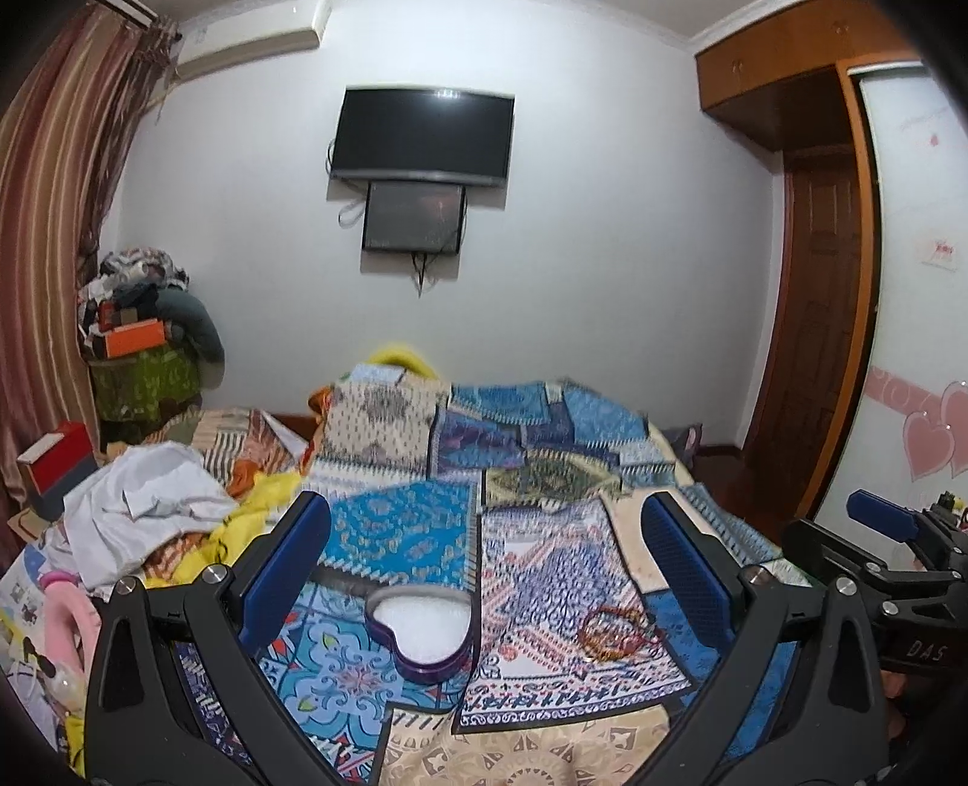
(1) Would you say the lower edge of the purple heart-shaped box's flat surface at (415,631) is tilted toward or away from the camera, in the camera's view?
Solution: Toward.
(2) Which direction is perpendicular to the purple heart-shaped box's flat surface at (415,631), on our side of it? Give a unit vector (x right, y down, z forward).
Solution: (0.13, -0.95, -0.29)
